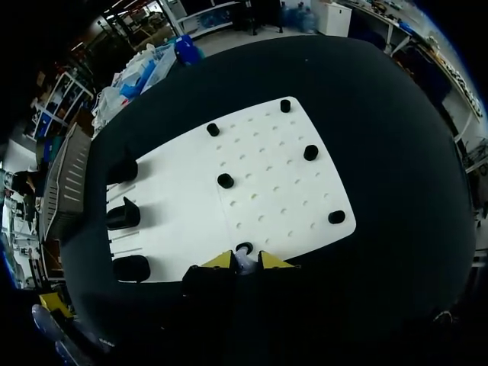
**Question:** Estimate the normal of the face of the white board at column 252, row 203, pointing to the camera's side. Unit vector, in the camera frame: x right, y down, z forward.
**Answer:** (-0.20, -0.26, -0.94)

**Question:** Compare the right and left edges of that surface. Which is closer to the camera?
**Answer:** Right.

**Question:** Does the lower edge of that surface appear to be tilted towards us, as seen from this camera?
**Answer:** Yes.

